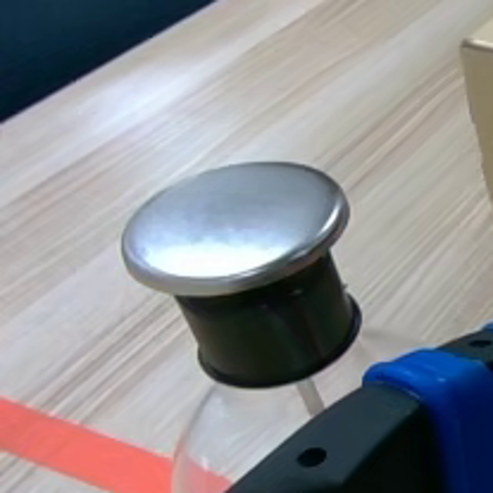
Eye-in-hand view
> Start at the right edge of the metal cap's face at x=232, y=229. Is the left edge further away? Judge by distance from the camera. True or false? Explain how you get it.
Normal (right, down, forward): x=-0.28, y=-0.76, z=-0.58
Result: true
